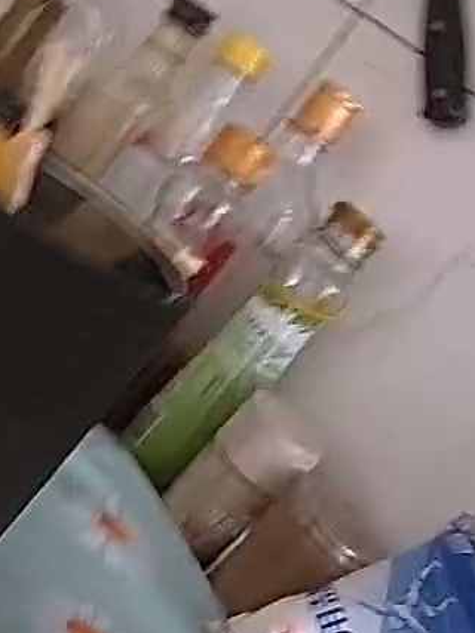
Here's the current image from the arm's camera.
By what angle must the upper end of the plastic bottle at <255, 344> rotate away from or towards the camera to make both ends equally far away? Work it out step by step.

Ends: upper <366, 217>; lower <140, 469>
Axis, lower to upper (right, down, forward): x=0.66, y=-0.74, z=-0.11
Result: Turn it away from the camera by 7°.

